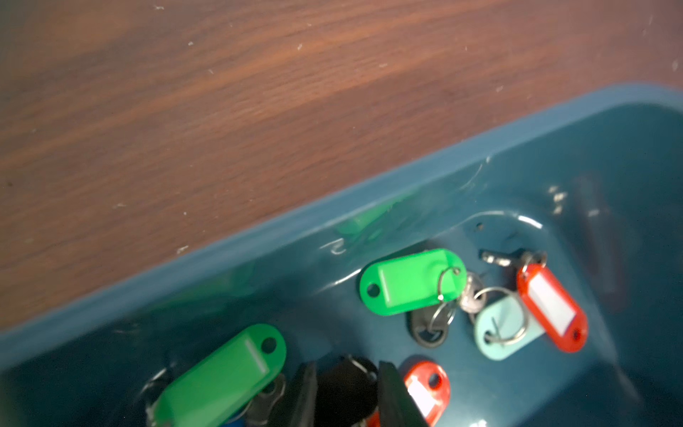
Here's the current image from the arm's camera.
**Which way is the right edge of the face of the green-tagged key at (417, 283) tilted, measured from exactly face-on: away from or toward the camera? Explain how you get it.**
Normal (right, down, forward): [0.10, -0.20, -0.97]
Result: away from the camera

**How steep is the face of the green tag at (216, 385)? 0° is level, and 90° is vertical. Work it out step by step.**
Normal (right, down, forward): [0.15, -0.29, -0.95]
Up: [0.14, -0.24, -0.96]
Result: 3°

